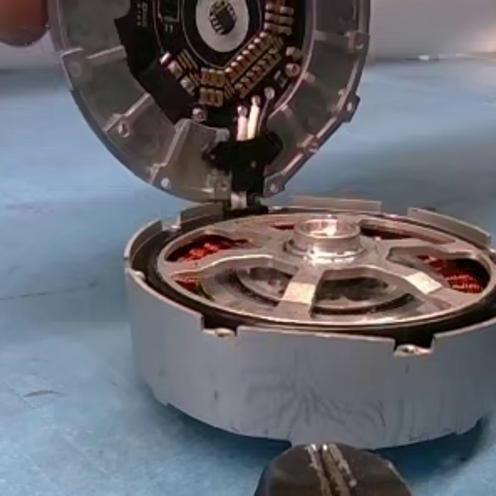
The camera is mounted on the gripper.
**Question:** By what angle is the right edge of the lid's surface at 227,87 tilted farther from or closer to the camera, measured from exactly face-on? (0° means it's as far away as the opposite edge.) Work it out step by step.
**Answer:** Normal (right, down, forward): (0.03, 0.16, -0.99)
Result: 0 degrees

